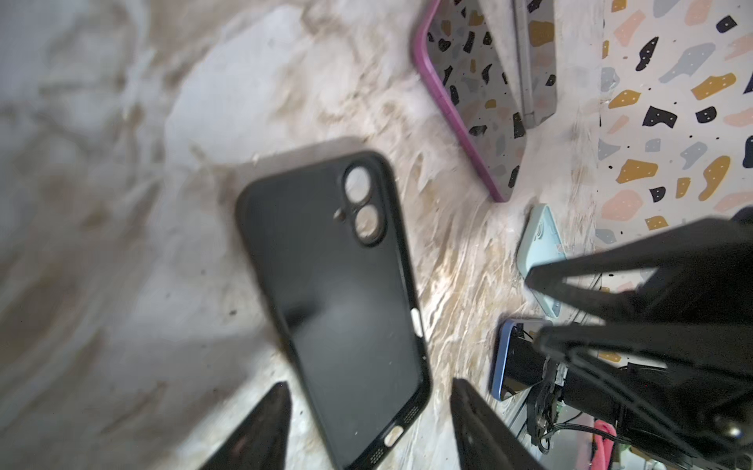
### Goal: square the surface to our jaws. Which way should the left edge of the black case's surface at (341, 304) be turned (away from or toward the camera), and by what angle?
Turn it 38° away from the camera

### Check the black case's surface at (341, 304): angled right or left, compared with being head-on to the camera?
Right

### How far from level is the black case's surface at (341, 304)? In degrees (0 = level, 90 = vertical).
2°

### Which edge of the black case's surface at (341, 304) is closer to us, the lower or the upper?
Upper

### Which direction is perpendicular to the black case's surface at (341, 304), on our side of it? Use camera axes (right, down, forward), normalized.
(0.65, 0.08, -0.76)

